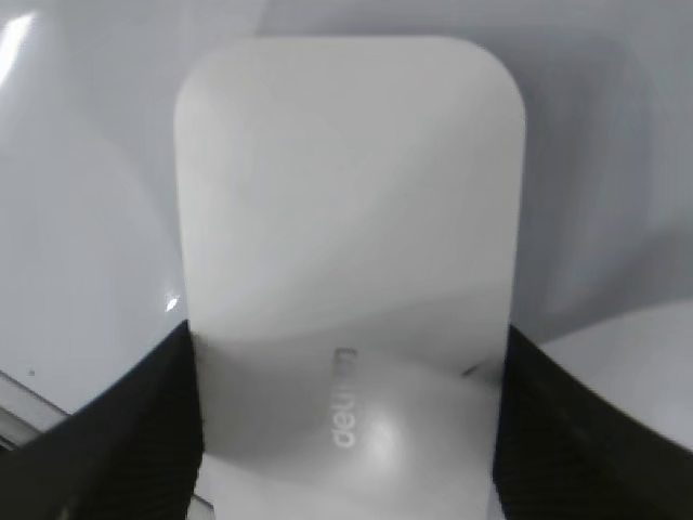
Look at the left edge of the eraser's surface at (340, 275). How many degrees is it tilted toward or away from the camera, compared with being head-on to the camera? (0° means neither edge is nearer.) 6° away
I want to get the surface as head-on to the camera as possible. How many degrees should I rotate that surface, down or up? Turn it 20° up
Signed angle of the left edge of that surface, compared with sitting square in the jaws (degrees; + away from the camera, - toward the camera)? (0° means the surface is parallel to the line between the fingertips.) 6
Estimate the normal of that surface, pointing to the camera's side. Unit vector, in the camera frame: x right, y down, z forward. x=-0.09, y=0.32, z=-0.94
